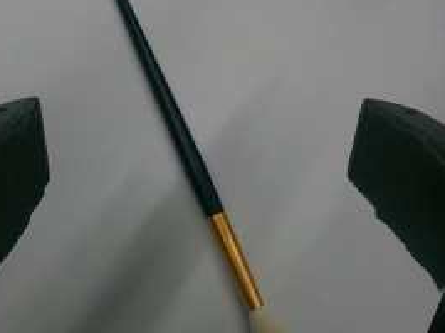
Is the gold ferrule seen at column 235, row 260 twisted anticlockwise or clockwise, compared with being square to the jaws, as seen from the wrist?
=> Anticlockwise
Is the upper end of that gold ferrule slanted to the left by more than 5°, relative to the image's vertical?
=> Yes
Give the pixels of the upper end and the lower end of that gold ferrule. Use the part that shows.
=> column 216, row 214 and column 255, row 309
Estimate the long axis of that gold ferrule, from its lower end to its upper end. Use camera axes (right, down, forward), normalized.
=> (-0.39, -0.92, 0.10)
